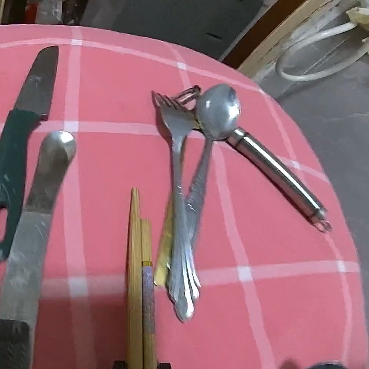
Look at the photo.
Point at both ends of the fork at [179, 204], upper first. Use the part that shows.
[172, 90] and [181, 320]
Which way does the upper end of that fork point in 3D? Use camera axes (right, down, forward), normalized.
x=-0.03, y=-0.88, z=0.48
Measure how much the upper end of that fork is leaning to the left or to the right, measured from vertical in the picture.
2° to the left.
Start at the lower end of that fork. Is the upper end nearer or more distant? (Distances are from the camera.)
More distant.
